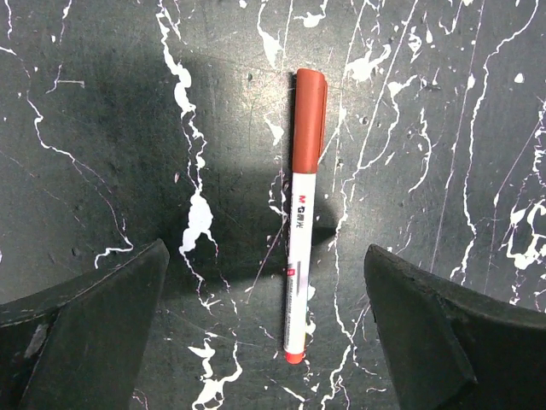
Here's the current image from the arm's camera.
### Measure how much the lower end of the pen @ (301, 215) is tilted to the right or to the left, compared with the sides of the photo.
Left by 4°.

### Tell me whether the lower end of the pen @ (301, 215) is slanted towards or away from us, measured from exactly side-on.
Away.

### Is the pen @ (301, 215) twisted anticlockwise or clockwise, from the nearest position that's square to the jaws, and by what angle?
Clockwise by 2°.

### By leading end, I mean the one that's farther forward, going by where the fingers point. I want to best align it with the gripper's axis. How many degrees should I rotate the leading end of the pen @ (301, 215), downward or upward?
Turn it down by 57°.

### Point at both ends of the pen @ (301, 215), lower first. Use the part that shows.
(291, 363) and (311, 68)

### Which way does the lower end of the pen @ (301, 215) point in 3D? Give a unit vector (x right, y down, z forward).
[-0.04, 0.96, 0.29]

